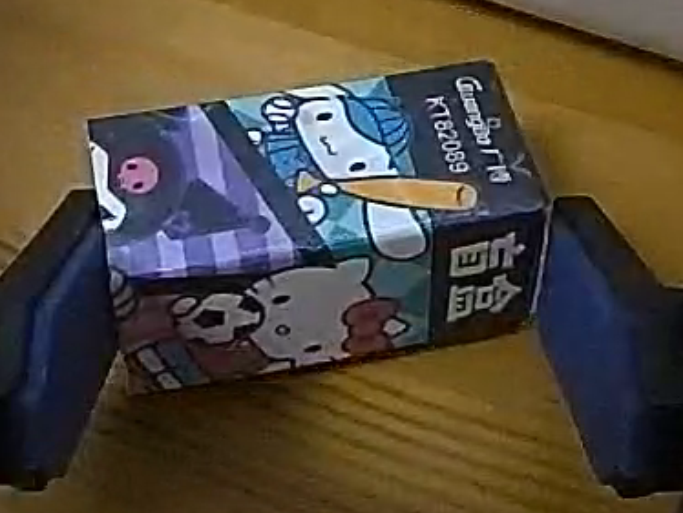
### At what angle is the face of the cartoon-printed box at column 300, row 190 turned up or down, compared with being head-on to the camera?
33° up

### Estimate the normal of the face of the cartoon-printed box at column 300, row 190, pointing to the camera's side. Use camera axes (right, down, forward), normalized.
x=0.03, y=-0.50, z=-0.86

